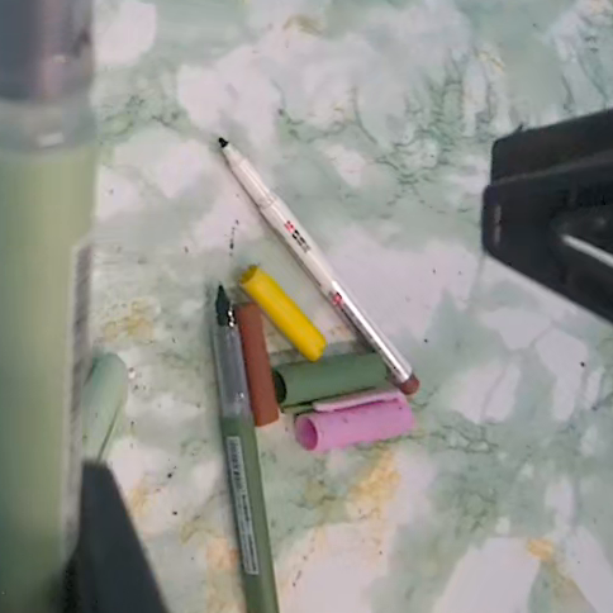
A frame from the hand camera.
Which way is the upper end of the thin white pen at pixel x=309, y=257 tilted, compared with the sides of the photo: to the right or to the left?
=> Left.
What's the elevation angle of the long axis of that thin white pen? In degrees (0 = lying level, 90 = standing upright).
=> 1°.
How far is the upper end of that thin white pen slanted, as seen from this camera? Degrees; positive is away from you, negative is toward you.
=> -25
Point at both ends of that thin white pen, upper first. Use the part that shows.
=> x=217, y=138 and x=414, y=393
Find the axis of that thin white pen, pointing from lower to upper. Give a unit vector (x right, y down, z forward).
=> x=-0.56, y=-0.70, z=-0.45
